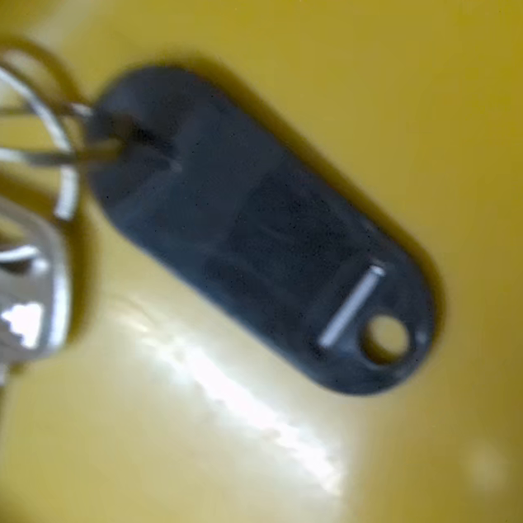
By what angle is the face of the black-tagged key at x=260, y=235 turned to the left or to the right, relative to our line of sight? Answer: 21 degrees to the left
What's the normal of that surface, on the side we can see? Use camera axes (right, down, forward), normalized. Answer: (-0.35, 0.14, -0.93)
